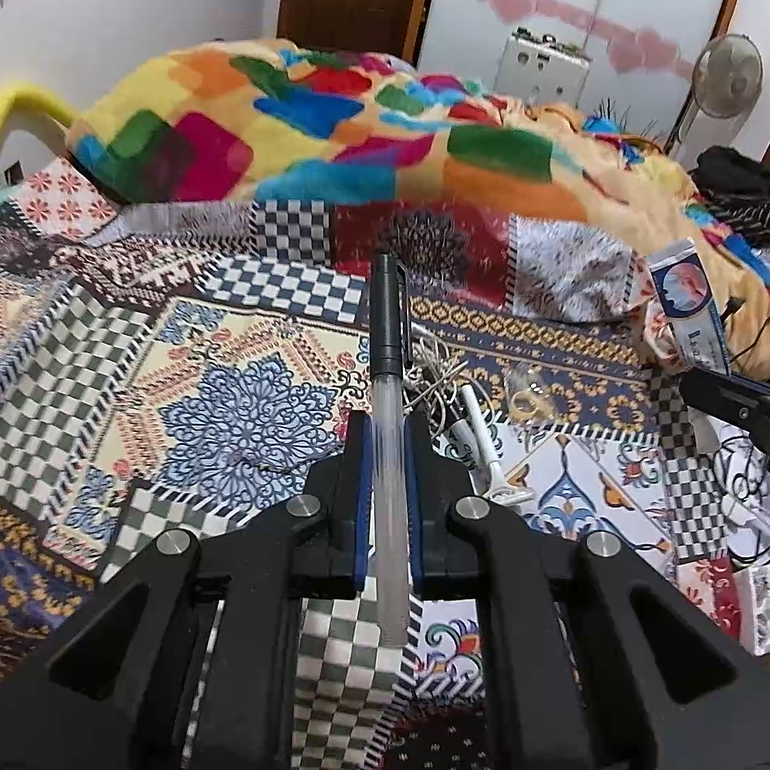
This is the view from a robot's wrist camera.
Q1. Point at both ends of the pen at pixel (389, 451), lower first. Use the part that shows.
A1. (391, 646) and (387, 252)

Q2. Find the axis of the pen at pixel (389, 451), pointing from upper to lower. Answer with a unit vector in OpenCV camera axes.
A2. [0.00, 0.91, -0.42]

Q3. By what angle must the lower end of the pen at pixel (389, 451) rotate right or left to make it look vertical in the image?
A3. turn it 1 degree left

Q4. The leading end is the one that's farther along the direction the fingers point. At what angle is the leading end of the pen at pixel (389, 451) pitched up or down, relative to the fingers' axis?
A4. 41 degrees up

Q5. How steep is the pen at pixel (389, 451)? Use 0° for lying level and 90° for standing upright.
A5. 10 degrees

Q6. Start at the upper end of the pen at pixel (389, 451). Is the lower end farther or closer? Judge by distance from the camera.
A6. closer

